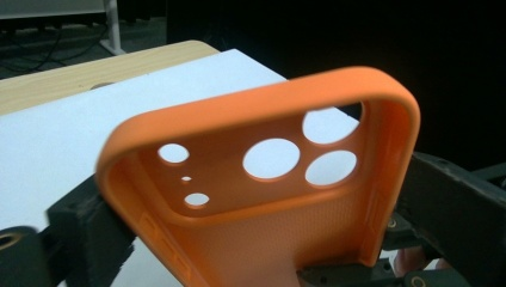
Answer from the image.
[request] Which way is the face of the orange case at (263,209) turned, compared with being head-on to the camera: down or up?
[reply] down
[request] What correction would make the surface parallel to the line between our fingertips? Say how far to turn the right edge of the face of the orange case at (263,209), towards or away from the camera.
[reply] turn it 6° towards the camera
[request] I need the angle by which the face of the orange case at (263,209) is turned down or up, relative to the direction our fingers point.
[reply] 19° down
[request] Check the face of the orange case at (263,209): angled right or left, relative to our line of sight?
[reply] right
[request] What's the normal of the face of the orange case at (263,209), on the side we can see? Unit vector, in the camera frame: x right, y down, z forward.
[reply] x=0.10, y=0.60, z=-0.80
